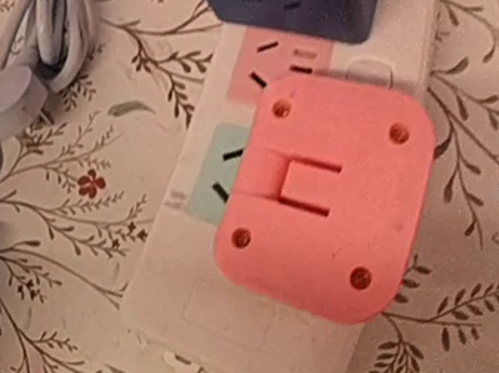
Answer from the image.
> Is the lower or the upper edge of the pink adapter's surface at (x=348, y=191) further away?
The upper edge
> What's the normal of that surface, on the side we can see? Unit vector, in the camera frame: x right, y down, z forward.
[-0.30, -0.29, -0.91]
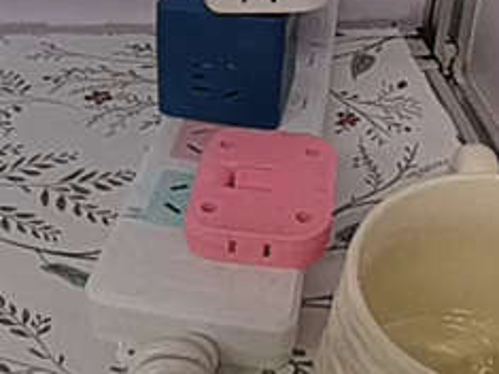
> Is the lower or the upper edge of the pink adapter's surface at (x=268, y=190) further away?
The upper edge
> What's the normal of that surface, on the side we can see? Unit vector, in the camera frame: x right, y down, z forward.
[-0.01, -0.74, -0.67]
